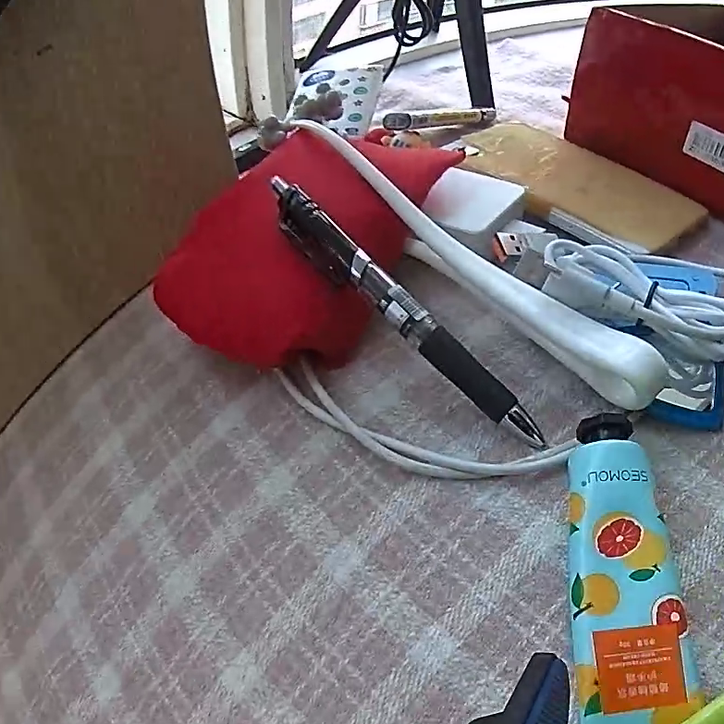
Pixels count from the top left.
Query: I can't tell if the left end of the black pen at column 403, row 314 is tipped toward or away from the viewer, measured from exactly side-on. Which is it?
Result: away
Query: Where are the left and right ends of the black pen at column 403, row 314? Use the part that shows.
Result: column 266, row 184 and column 547, row 445
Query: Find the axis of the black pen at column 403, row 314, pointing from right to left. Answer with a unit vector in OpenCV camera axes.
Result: [-0.71, -0.64, 0.30]
